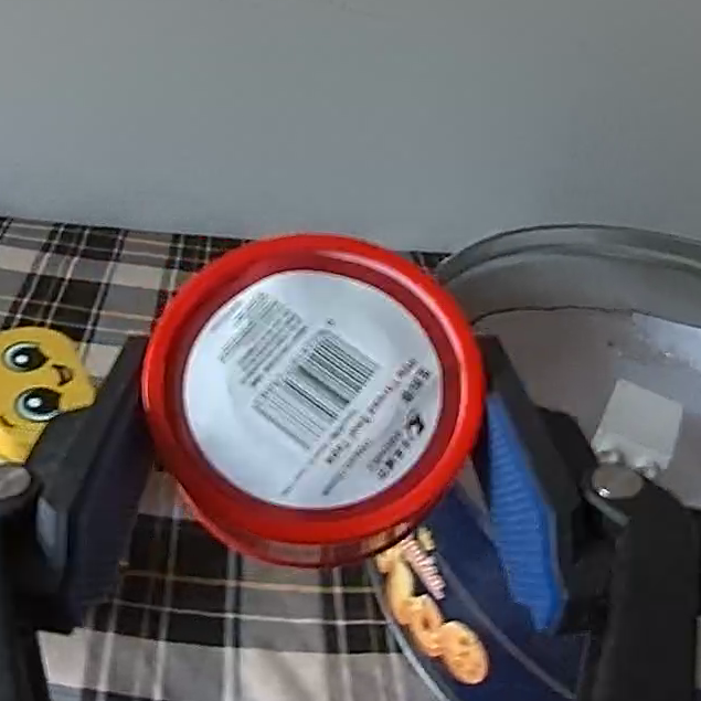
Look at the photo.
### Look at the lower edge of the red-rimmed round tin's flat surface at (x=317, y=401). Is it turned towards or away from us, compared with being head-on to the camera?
towards

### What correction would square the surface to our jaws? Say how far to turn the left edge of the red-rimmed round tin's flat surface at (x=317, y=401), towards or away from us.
0°

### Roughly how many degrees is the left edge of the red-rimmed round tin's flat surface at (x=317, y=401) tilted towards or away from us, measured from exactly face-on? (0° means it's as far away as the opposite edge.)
towards by 1°

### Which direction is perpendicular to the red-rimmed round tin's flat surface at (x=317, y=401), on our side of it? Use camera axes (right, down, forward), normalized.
x=0.07, y=-0.37, z=-0.93

